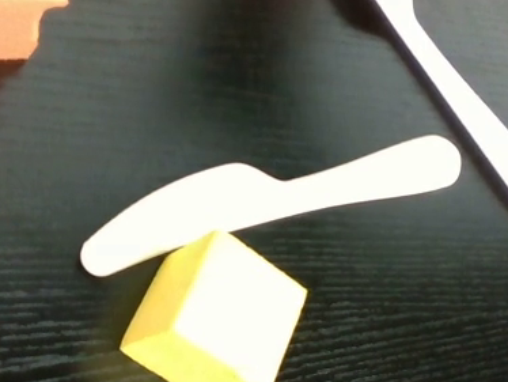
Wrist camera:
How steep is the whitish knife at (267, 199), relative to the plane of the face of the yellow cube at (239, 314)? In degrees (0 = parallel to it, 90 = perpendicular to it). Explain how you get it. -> Ends: right (460, 158); left (75, 239)
Axis, left to right (right, down, forward): (0.77, -0.15, 0.62)
Other normal: (0.54, -0.34, -0.77)
Result: 0°
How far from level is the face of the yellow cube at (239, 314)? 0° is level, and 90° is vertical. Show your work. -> Normal (right, down, forward): (0.54, -0.34, -0.77)
Up: (0.53, -0.37, -0.77)
Result: 1°
